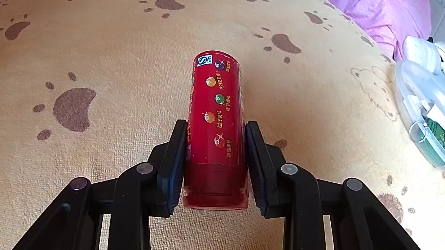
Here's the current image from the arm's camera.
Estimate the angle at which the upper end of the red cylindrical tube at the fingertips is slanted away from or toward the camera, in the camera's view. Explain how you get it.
Ends: upper 215,50; lower 217,209
Axis, lower to upper (right, down, forward): x=-0.02, y=-0.91, z=0.41
Result: 26 deg away
